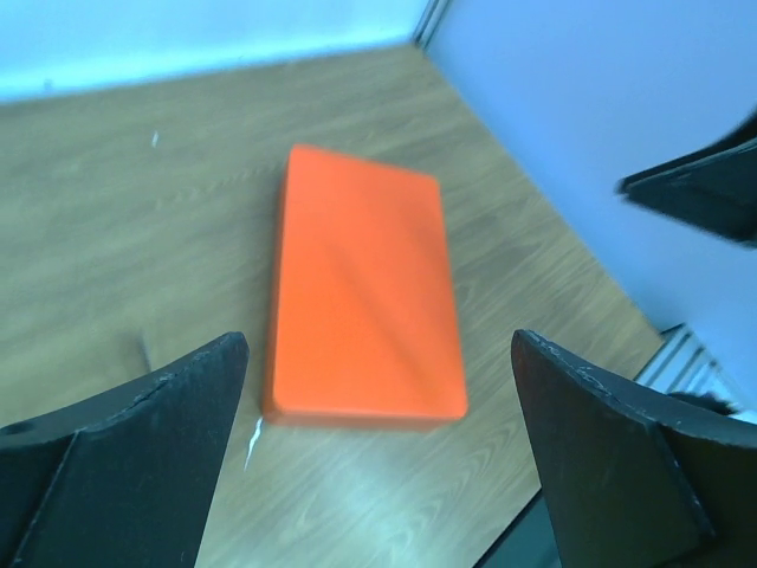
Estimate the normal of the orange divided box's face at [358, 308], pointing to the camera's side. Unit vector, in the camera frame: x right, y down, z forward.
x=0.37, y=-0.46, z=-0.81
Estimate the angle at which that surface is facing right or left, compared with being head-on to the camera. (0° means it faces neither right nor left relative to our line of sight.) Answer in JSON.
{"direction": "right", "degrees": 21}
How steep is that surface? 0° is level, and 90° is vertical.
0°
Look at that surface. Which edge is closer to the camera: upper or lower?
lower
